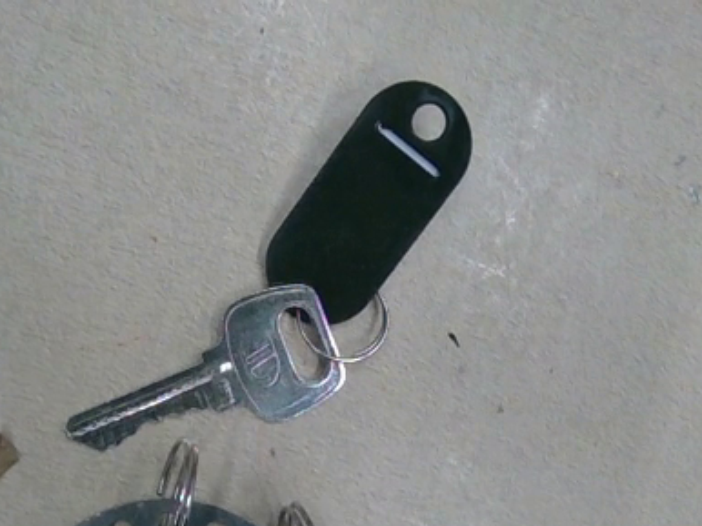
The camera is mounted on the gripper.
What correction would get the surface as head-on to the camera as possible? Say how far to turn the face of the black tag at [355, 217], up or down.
turn it up by 1°
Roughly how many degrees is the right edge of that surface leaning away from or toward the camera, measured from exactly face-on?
away by 7°
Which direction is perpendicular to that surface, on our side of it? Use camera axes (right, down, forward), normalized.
(0.11, 0.07, -0.99)
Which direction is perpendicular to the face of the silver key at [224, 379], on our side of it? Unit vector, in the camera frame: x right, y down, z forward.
(0.24, 0.00, -0.97)
